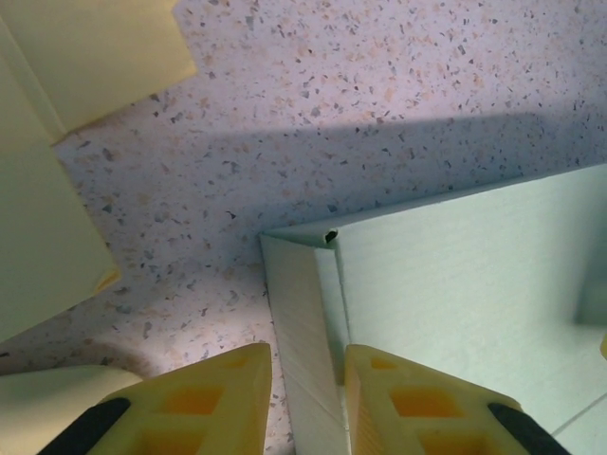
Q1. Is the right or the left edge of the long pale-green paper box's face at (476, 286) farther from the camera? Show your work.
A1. Normal (right, down, forward): (0.47, 0.06, -0.88)
Result: right

